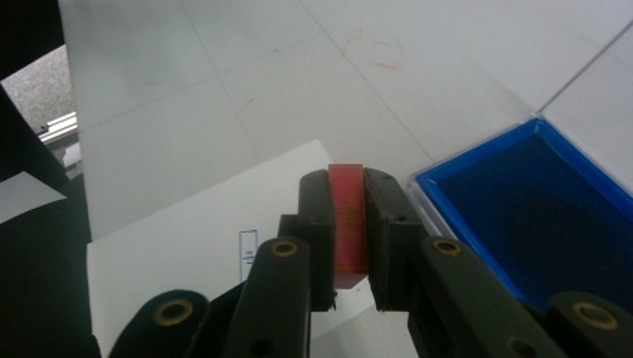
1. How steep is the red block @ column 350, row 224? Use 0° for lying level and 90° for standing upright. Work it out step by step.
Ends: upper column 345, row 164; lower column 355, row 288
Axis, lower to upper (right, down, forward): (-0.02, -0.86, 0.51)
Up: (-0.09, -0.48, -0.87)
Result: 2 degrees
